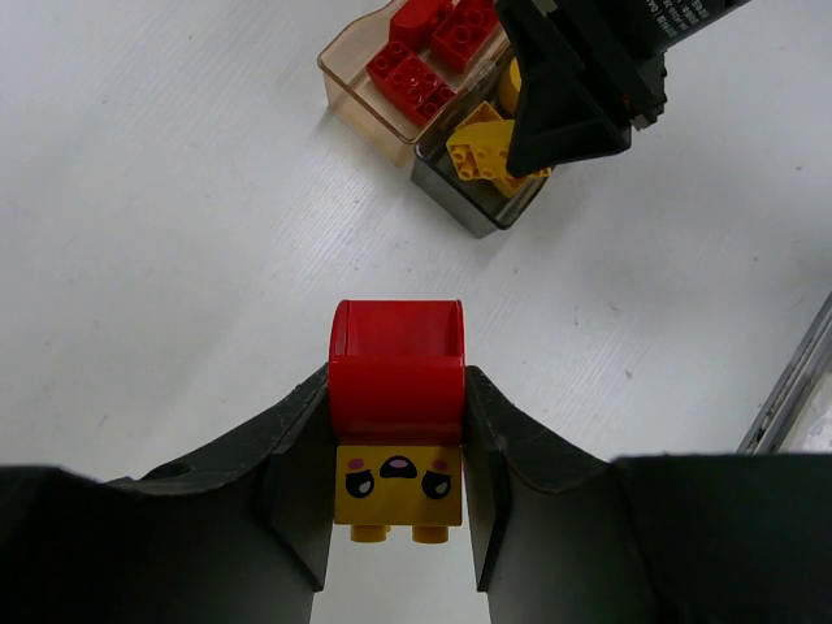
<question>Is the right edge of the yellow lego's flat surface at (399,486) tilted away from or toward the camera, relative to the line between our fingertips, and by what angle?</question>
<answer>toward the camera by 1°</answer>
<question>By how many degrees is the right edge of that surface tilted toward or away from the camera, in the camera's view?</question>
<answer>toward the camera by 4°</answer>
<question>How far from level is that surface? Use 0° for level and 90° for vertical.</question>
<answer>10°</answer>
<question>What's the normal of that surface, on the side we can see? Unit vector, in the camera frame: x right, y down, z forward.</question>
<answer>x=-0.03, y=-0.10, z=-0.99</answer>
